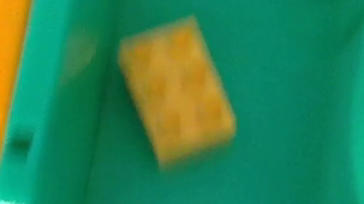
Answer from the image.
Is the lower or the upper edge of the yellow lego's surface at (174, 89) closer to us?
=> The lower edge.
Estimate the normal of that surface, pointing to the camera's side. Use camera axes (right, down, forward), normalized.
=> x=0.01, y=-0.36, z=-0.93
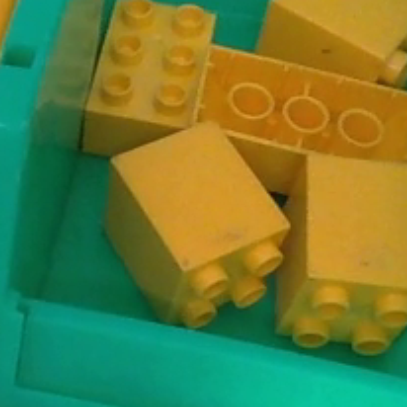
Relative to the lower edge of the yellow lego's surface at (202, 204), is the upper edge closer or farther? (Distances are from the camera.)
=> Farther.
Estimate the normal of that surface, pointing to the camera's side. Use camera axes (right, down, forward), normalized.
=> x=0.17, y=-0.58, z=-0.80
